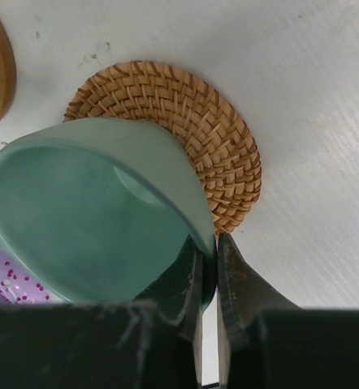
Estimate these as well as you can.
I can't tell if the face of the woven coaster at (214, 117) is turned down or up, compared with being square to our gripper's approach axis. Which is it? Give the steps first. Normal (right, down, forward): [-0.29, 0.48, -0.83]
Fingers: [0.06, -0.76, 0.64]
Result: up
